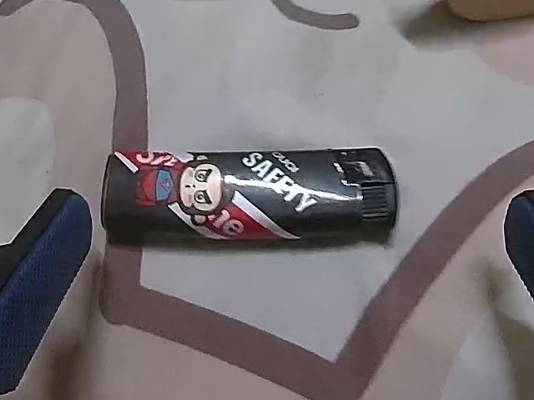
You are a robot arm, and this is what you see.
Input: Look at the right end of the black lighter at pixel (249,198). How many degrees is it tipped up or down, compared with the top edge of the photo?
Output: 0°
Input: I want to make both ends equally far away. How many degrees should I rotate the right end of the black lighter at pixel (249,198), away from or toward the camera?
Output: turn it away from the camera by 4°
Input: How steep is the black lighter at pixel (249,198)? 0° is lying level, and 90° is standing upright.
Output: 1°
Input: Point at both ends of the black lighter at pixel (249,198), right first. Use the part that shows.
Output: (396,193) and (101,194)
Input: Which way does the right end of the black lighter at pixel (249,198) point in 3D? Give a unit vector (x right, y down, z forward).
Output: [1.00, -0.02, -0.02]
